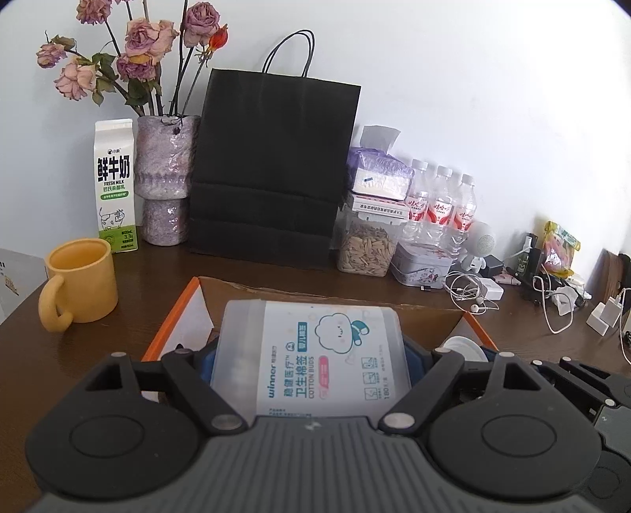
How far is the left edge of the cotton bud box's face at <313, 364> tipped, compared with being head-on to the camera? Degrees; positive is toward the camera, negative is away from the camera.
5
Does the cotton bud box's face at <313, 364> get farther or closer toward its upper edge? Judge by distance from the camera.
farther
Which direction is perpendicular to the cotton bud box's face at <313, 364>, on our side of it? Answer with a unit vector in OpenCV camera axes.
[0.08, -0.71, -0.70]
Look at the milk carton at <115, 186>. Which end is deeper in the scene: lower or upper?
lower
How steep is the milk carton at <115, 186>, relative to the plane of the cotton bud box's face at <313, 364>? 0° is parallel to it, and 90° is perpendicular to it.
69°
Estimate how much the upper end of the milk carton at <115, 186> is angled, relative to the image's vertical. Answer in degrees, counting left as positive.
2
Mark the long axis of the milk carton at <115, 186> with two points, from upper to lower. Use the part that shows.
<116, 119> and <121, 253>
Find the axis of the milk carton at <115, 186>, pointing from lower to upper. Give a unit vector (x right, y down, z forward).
[0.13, -0.91, -0.39]
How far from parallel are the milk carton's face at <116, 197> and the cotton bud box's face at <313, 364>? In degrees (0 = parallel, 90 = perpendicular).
77°
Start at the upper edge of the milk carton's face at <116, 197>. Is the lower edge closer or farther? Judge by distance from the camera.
farther
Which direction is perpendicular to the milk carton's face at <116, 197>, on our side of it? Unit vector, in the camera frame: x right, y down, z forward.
[0.65, 0.40, -0.65]
